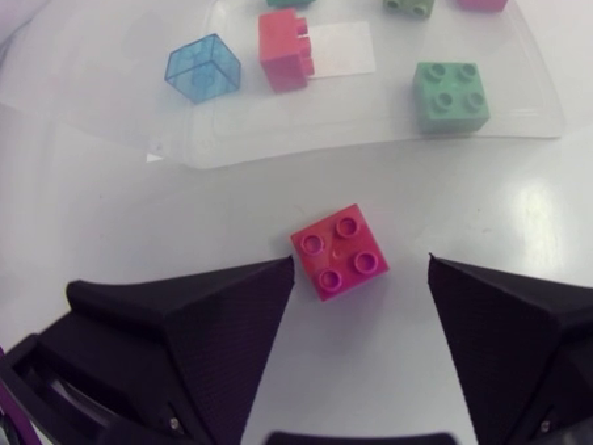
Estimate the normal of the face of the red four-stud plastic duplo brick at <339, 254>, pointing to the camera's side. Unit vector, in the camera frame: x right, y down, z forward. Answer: [-0.25, -0.12, -0.96]
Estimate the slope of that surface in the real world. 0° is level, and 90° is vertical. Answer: 3 degrees.
